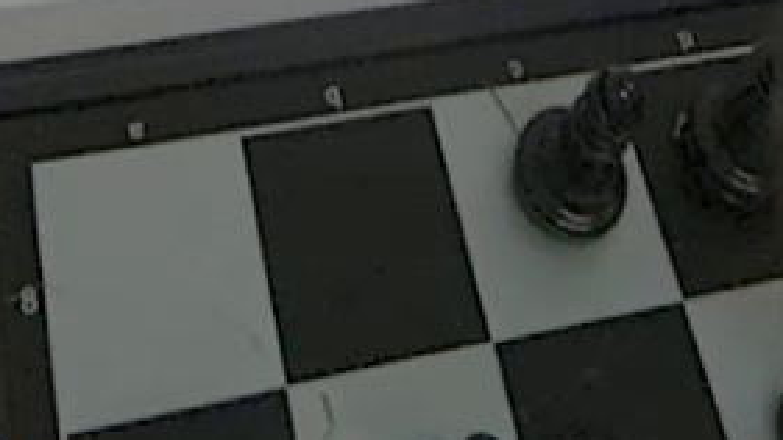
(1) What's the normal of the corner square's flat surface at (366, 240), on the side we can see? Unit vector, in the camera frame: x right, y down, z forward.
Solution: (0.27, -0.38, -0.88)
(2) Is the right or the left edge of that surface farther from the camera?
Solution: the right edge
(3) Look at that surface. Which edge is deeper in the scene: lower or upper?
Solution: the upper edge
